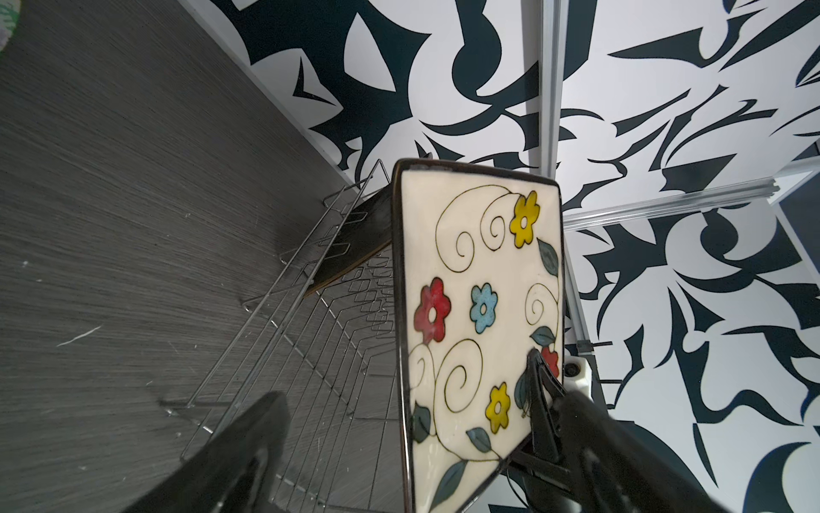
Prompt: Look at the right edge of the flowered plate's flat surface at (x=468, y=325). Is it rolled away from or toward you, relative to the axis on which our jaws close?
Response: away from me

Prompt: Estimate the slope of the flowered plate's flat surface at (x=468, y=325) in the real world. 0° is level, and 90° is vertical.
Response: 32 degrees

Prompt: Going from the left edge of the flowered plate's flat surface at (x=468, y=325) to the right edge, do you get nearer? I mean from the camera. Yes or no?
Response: no

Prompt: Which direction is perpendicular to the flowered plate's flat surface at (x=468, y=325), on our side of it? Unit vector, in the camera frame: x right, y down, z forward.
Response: [0.63, 0.02, -0.78]

